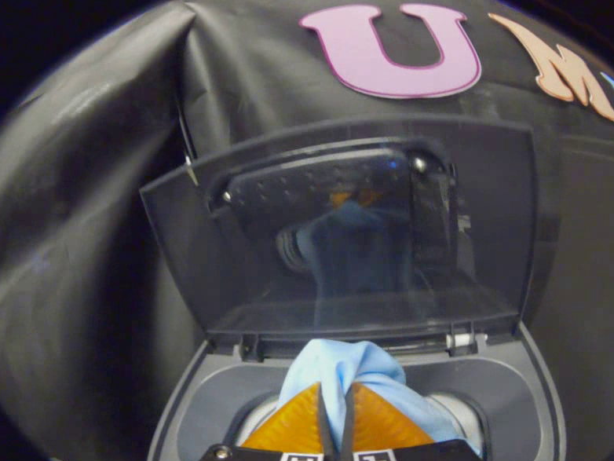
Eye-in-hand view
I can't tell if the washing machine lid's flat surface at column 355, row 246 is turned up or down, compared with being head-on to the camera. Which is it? down
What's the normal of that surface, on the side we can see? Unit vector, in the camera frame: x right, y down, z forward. [-0.23, 0.31, -0.92]
